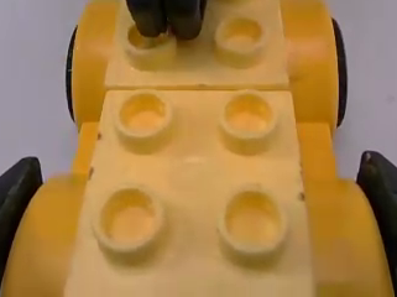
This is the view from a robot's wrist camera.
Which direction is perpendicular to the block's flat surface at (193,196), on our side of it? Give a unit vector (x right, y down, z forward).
(-0.04, -0.48, -0.87)
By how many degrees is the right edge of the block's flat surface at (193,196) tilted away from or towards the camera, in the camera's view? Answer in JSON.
{"direction": "towards", "degrees": 3}
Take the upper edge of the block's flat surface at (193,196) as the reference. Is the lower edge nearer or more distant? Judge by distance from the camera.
nearer
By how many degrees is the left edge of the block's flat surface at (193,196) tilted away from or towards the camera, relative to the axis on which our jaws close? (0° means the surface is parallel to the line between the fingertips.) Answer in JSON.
{"direction": "away", "degrees": 2}
